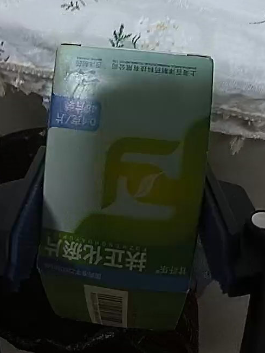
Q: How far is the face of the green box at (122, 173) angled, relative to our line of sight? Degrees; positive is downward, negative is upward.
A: 6
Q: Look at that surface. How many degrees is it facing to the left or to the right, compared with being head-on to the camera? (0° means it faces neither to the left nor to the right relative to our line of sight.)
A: 5° left
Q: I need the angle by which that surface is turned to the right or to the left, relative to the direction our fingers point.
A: 6° left
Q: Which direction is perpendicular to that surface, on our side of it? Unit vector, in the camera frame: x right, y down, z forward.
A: [-0.06, 0.11, -0.99]
